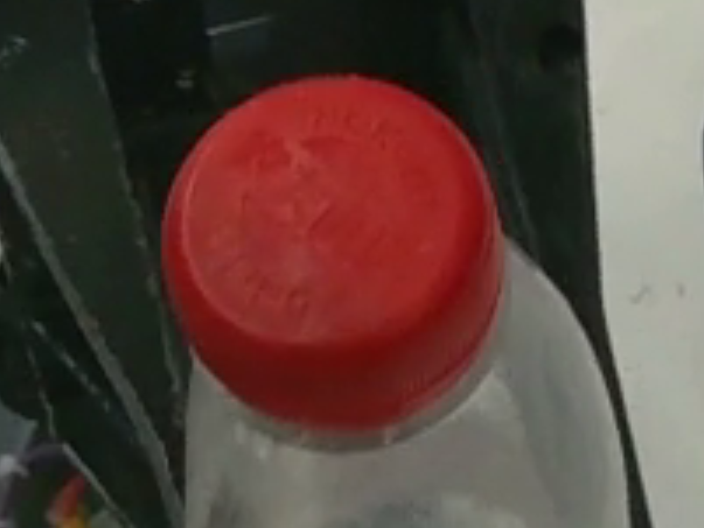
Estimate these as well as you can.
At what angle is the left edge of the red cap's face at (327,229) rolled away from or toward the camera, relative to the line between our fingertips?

away by 5 degrees

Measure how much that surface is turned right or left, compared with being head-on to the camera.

left by 7 degrees

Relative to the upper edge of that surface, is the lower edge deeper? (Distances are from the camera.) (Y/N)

N

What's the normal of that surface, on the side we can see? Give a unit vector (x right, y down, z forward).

(-0.10, -0.29, -0.95)

